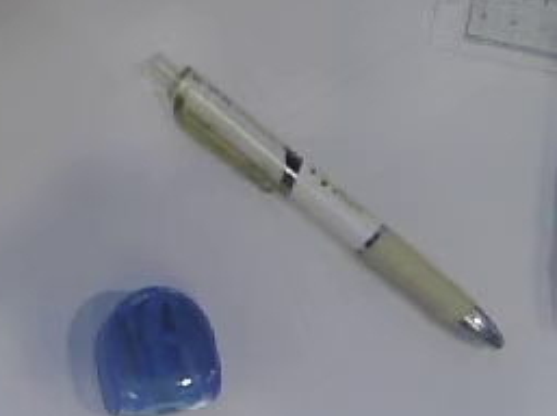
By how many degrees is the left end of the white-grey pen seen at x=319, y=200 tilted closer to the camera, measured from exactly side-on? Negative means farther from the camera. 3
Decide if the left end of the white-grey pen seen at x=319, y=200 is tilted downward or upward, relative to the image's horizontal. Up
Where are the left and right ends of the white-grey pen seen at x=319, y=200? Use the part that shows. x=145, y=65 and x=503, y=343
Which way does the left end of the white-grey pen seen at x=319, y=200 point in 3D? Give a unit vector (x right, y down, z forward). [-0.77, -0.64, -0.02]
